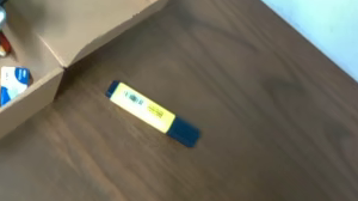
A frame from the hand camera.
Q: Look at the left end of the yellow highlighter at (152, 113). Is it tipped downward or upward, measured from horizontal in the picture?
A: upward
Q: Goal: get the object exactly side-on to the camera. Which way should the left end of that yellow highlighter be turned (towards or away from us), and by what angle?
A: turn it 7° away from us
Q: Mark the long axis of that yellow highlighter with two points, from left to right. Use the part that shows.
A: (109, 87) and (197, 140)
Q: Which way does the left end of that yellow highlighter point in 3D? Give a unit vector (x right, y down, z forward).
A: (-0.84, -0.52, -0.16)
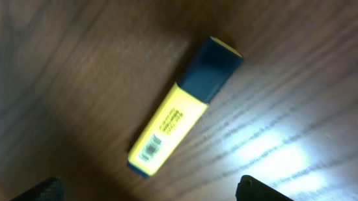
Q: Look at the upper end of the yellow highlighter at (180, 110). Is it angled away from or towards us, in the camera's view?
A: towards us
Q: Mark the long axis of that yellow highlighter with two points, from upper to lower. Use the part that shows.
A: (227, 44) and (136, 171)
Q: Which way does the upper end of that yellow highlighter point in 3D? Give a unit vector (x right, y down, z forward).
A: (0.52, -0.76, -0.39)
